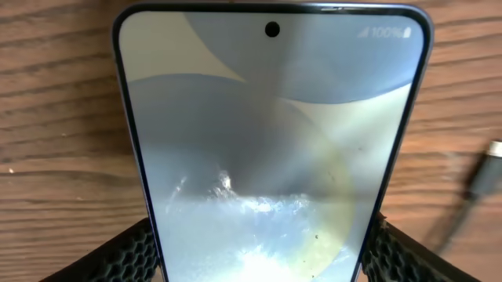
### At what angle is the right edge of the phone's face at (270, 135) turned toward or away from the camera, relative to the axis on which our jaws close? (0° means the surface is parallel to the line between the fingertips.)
0°

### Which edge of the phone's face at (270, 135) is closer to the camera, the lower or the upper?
upper

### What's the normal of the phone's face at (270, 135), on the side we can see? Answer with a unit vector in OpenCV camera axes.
[0.00, 0.43, -0.90]

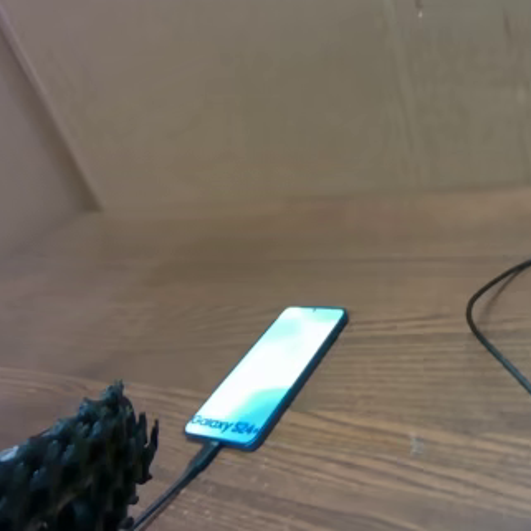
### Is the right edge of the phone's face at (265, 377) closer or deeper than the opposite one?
closer

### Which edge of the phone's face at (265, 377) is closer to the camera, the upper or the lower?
lower

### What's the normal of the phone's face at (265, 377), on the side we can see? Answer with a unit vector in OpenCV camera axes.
[-0.38, -0.82, -0.42]

